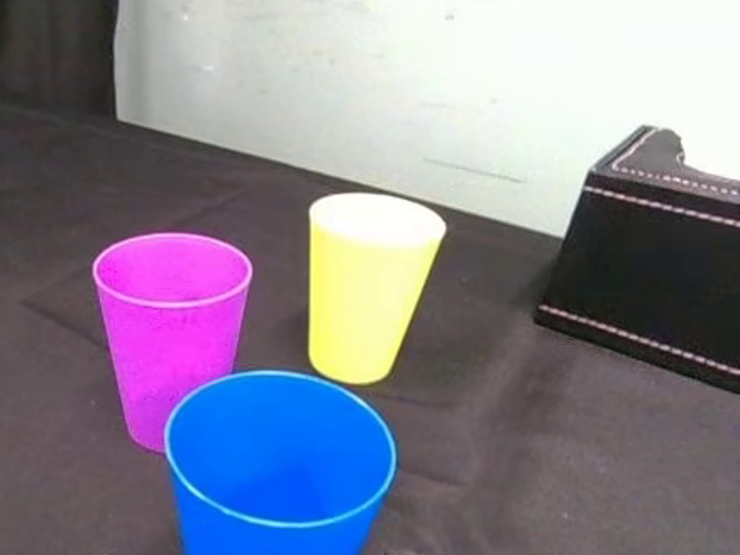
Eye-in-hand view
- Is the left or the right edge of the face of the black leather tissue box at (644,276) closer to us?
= The right edge.
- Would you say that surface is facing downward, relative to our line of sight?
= Yes.
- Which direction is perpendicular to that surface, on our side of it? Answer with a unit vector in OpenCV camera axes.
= (-0.48, 0.33, -0.81)
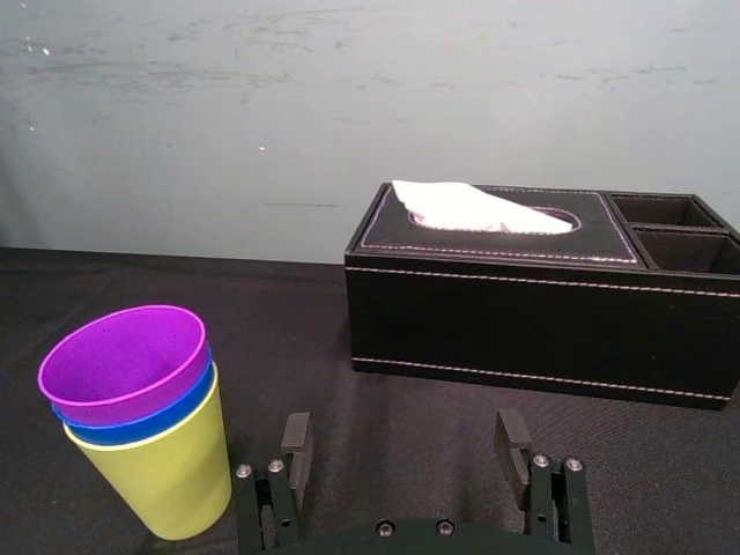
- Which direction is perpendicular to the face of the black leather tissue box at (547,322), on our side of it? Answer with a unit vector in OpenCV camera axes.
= (-0.21, 0.52, -0.83)
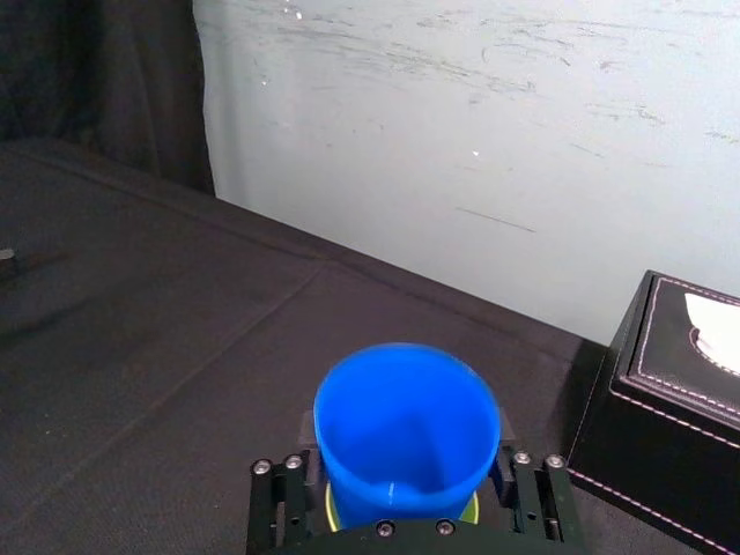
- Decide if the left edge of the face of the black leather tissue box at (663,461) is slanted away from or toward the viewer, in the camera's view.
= Away from the viewer.
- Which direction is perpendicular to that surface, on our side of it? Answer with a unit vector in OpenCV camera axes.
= (-0.56, 0.47, -0.69)
